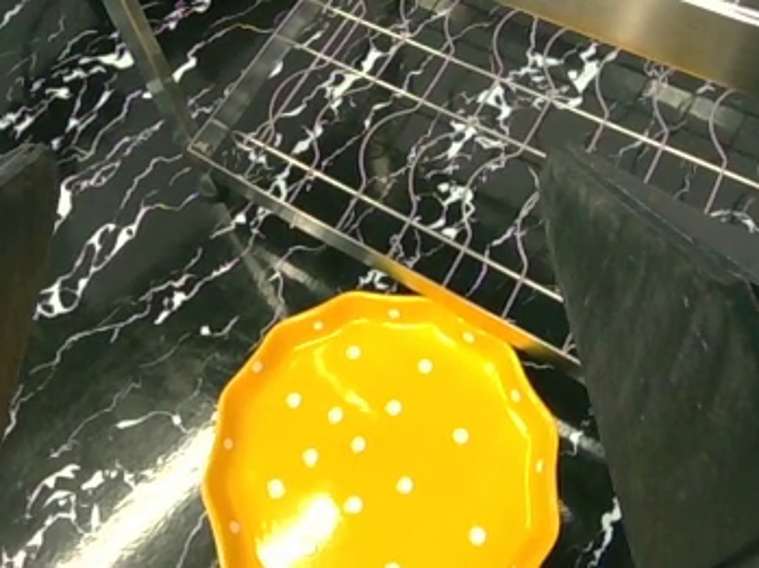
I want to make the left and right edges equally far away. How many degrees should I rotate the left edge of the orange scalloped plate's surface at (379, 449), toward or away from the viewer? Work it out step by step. Normal (right, down, forward): (-0.15, -0.39, -0.91)
Result: turn it 9° toward the viewer
